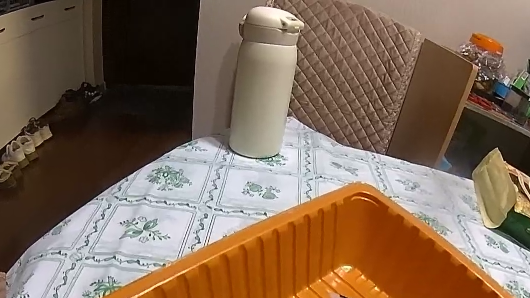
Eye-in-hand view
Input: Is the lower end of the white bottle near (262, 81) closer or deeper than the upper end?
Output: deeper
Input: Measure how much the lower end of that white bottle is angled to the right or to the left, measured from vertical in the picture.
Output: to the left by 9°
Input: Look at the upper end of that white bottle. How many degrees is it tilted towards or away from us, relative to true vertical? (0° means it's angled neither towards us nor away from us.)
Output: away from us by 1°
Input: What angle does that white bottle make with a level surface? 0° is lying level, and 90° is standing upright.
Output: 89°
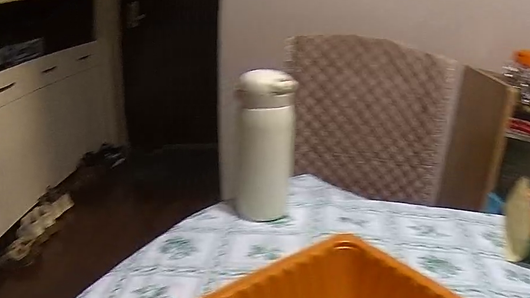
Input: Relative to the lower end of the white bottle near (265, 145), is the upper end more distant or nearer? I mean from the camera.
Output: nearer
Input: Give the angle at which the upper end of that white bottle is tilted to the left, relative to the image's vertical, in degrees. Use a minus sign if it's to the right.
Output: -2
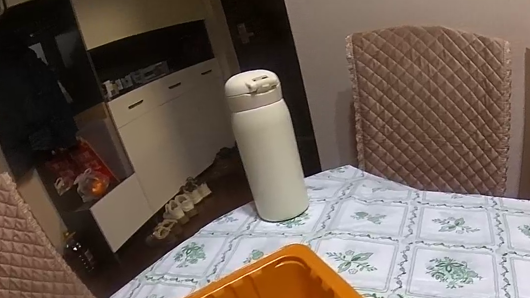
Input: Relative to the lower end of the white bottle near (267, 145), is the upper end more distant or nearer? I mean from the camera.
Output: nearer
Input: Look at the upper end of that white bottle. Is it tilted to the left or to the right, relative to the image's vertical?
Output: to the left
